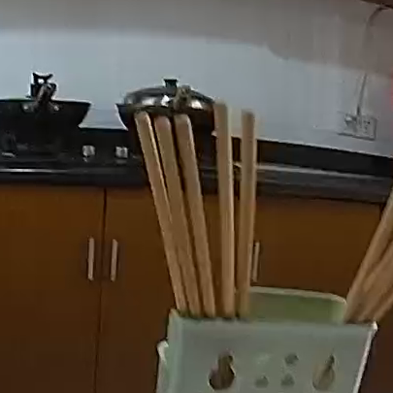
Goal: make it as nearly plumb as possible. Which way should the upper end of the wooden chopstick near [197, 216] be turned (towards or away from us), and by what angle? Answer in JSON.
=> {"turn": "away", "degrees": 26}
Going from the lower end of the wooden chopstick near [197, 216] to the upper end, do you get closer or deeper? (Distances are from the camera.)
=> closer
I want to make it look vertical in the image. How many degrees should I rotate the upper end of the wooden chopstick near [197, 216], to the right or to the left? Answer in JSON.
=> {"turn": "right", "degrees": 8}
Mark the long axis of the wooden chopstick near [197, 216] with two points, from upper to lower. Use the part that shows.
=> [181, 114] and [210, 318]
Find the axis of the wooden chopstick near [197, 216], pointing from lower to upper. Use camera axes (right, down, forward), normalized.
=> x=-0.11, y=-0.86, z=-0.50
